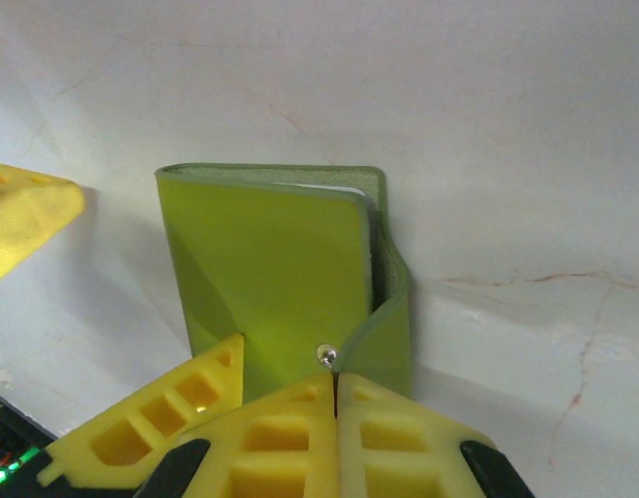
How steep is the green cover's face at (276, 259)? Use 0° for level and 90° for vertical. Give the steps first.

Normal (right, down, forward): (-0.50, 0.34, -0.80)
Up: (-0.50, 0.34, -0.80)
Result: 0 degrees

